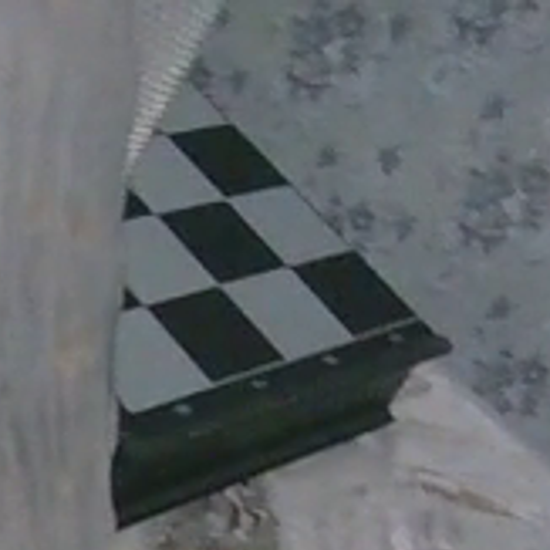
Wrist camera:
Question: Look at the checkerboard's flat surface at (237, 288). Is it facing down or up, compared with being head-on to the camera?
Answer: up

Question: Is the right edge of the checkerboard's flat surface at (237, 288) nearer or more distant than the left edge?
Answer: more distant

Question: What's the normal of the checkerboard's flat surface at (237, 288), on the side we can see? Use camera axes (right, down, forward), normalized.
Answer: (0.45, -0.73, -0.51)

